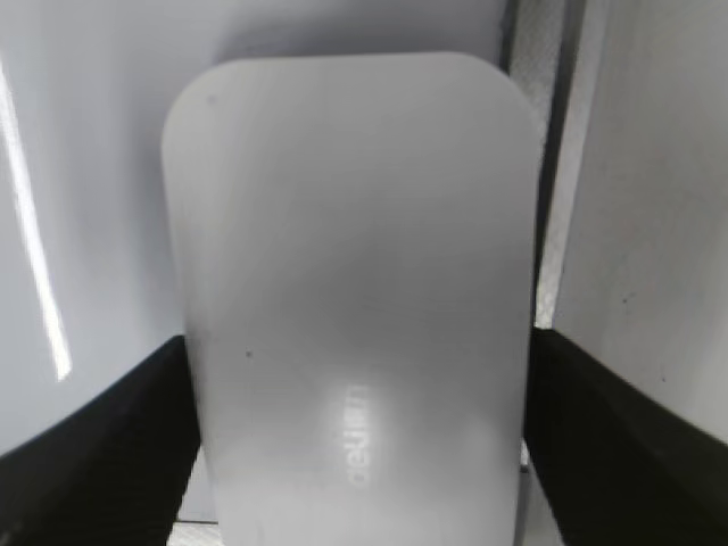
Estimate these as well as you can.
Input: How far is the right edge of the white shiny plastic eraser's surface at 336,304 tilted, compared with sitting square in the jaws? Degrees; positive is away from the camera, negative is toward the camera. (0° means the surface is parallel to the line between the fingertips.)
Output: -3
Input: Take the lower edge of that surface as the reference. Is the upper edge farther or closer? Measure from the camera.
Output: Closer
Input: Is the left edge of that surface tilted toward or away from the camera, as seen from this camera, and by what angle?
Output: Away from the camera by 5 deg
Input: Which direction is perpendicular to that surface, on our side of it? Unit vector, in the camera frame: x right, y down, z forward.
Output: [-0.03, 0.33, -0.94]
